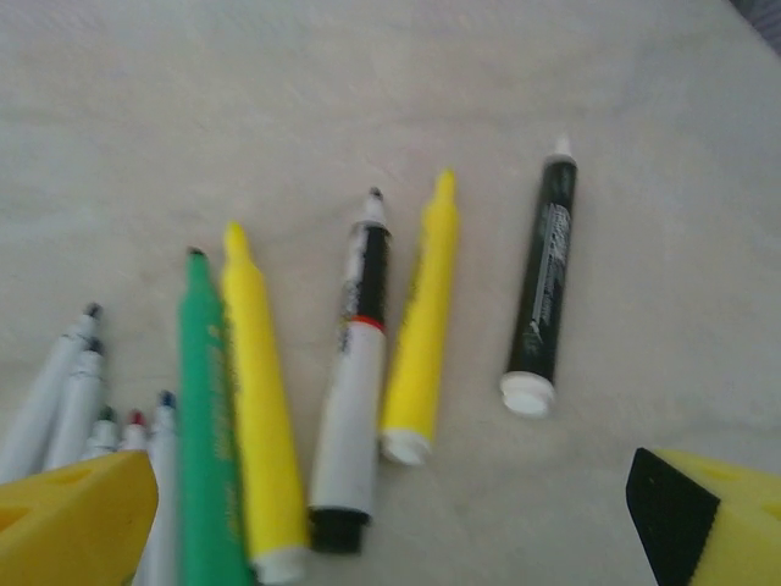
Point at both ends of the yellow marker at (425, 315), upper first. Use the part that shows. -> (449, 170) and (400, 463)
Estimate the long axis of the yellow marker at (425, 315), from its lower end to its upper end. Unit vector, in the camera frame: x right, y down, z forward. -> [0.18, -0.79, 0.59]
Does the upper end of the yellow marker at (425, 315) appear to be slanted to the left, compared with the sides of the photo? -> no
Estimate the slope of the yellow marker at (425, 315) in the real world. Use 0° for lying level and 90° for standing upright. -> 1°
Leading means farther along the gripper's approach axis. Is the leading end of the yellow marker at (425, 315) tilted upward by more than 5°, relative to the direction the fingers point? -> yes
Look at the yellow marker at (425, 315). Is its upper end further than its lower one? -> yes
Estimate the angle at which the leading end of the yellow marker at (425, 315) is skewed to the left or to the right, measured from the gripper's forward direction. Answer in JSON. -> {"direction": "right", "degrees": 12}
